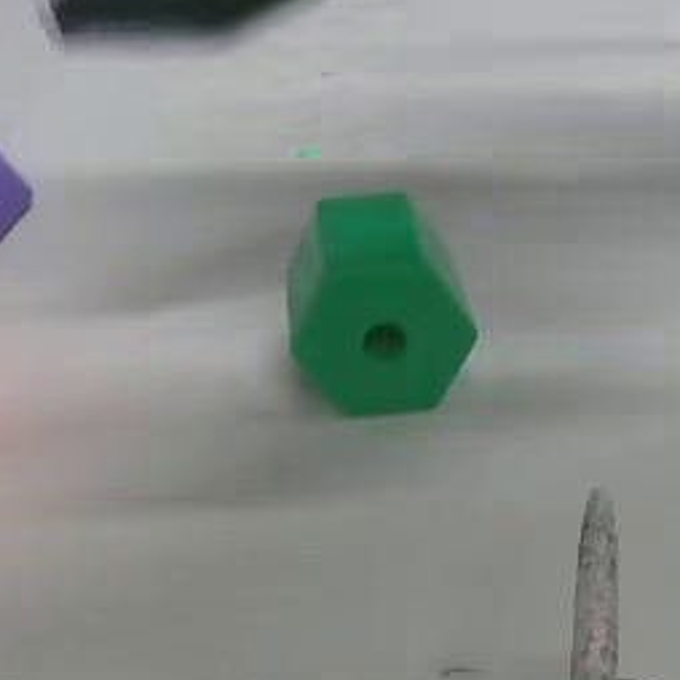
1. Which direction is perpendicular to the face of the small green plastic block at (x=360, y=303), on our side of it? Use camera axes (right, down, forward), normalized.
[-0.01, 0.46, -0.89]
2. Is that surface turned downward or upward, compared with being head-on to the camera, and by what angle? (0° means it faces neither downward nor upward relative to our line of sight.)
Downward by 25°.
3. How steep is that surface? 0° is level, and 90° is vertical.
86°.
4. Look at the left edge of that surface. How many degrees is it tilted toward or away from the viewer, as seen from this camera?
Toward the viewer by 1°.
